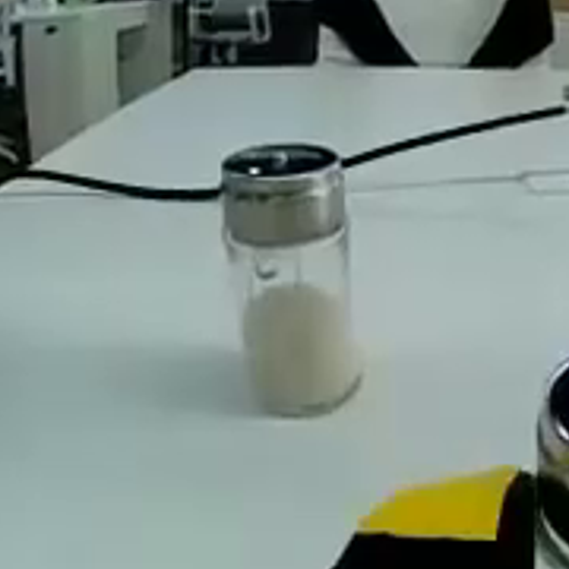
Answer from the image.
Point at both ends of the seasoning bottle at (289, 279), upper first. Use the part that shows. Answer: (285, 144) and (304, 413)
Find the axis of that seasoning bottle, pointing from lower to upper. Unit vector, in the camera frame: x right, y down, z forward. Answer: x=-0.06, y=-0.91, z=-0.41
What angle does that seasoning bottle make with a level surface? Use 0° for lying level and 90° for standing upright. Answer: 86 degrees
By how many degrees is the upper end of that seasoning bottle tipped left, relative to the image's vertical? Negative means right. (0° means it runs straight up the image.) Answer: 4
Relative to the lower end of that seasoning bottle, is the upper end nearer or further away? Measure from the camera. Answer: Nearer
